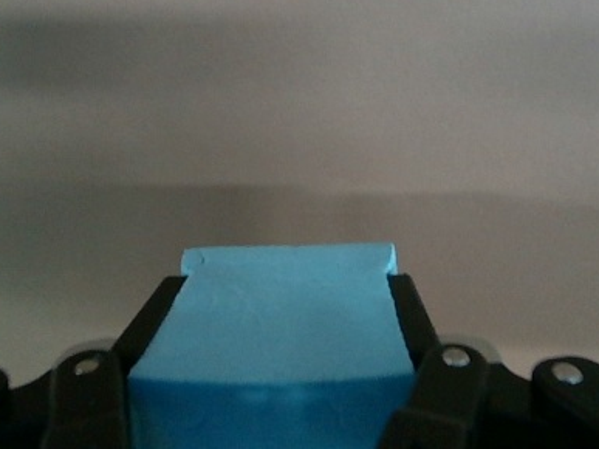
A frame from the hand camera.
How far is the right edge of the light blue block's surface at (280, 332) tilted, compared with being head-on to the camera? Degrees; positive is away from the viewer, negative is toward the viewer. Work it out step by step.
Normal (right, down, forward): x=-0.04, y=-0.92, z=-0.39
Result: -5

